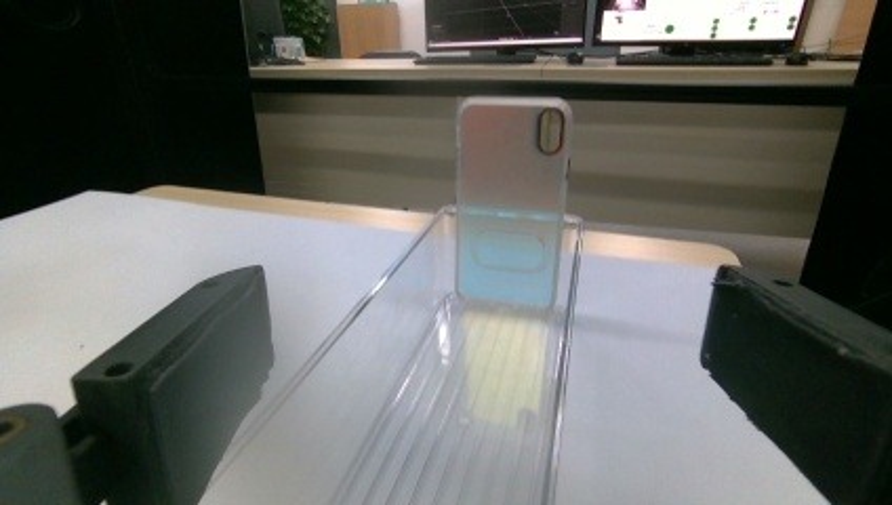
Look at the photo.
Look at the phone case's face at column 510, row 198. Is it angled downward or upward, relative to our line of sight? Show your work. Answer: Normal (right, down, forward): (-0.26, 0.42, -0.87)
Result: Down
